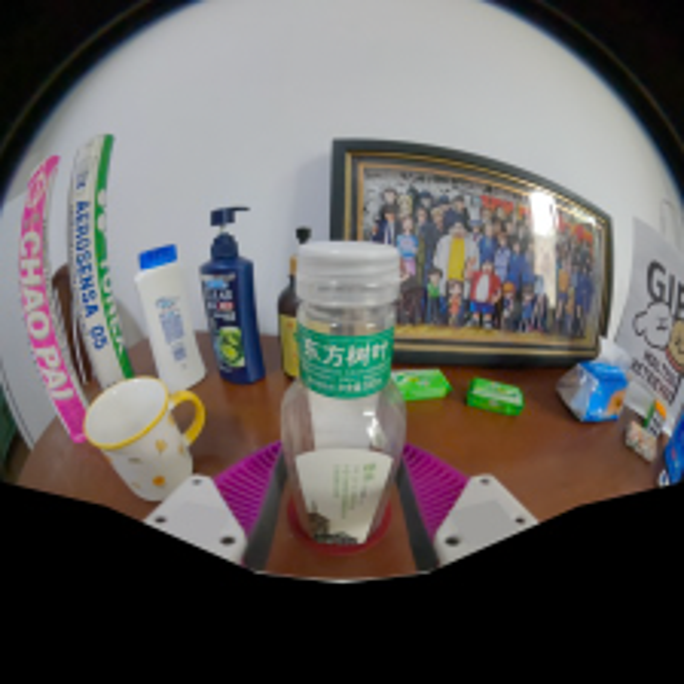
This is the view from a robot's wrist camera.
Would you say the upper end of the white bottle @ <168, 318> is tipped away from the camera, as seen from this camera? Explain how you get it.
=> Ends: upper <157, 248>; lower <187, 387>
Axis, lower to upper (right, down, forward): (0.01, -0.89, -0.45)
Result: No
